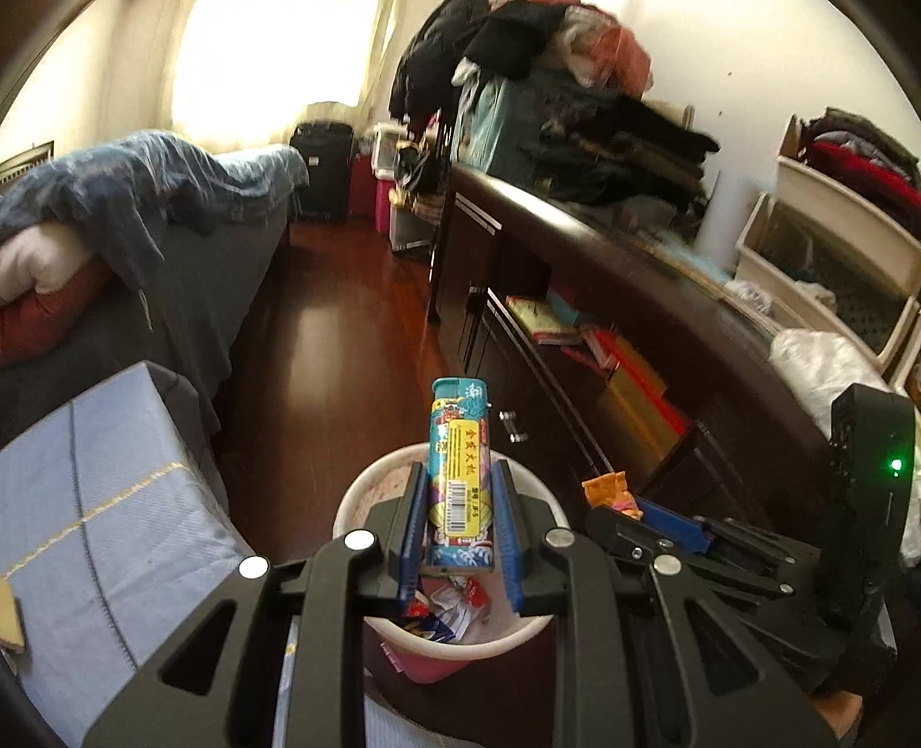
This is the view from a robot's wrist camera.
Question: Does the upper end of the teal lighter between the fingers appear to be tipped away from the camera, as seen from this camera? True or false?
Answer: true

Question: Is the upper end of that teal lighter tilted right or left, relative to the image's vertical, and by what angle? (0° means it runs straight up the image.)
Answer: 0 degrees

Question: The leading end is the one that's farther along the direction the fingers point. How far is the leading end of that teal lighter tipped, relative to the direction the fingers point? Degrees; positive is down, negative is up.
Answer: -32

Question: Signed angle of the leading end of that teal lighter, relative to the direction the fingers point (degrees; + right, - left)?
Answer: 0

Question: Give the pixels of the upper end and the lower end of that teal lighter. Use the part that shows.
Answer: x=459, y=377 and x=459, y=572

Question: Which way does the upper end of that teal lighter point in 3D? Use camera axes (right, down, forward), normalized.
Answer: [0.00, -0.72, 0.70]

